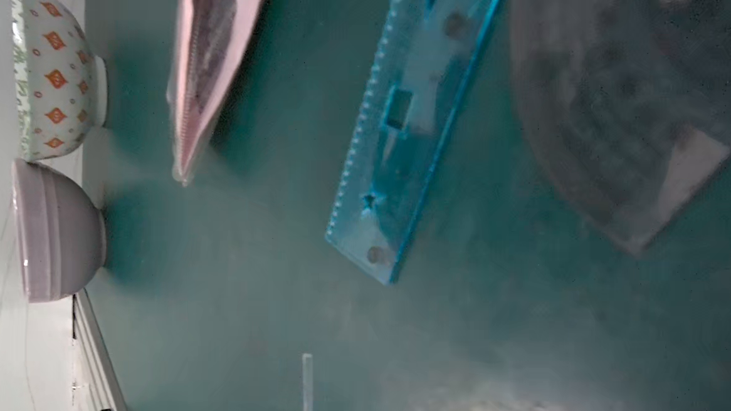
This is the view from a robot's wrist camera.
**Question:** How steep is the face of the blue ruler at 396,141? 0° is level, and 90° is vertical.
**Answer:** 1°.

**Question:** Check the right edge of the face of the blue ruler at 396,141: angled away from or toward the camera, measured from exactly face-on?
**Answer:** Toward the camera.

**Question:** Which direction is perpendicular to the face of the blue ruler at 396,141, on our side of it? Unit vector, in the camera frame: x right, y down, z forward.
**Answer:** [-0.70, -0.14, -0.70]

